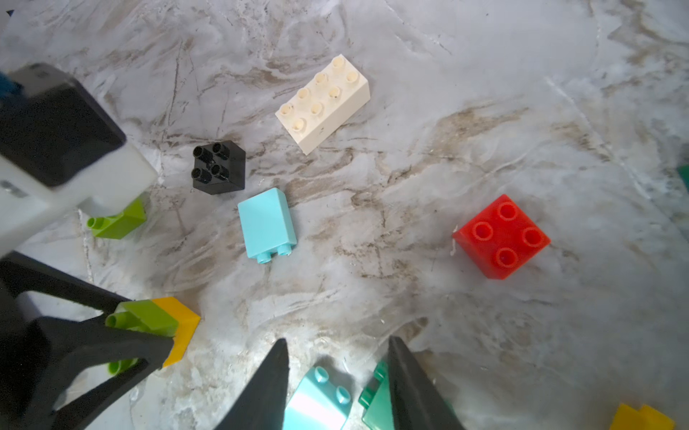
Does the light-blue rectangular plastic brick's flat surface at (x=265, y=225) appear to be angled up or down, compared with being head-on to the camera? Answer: up
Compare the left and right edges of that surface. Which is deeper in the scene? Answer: the left edge
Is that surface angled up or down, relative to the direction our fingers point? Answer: up
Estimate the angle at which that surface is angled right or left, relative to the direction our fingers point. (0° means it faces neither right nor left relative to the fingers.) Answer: 16° left
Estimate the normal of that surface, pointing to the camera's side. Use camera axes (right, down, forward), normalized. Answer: (-0.20, -0.21, -0.96)
